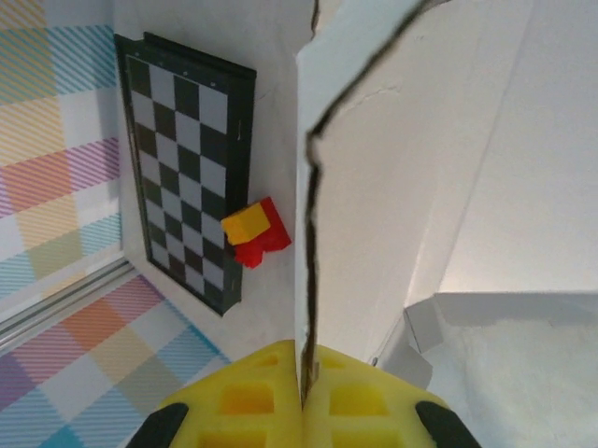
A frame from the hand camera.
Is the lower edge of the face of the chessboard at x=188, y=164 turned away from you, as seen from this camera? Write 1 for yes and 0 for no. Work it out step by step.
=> Normal (right, down, forward): x=-0.57, y=0.43, z=-0.70
Result: 1
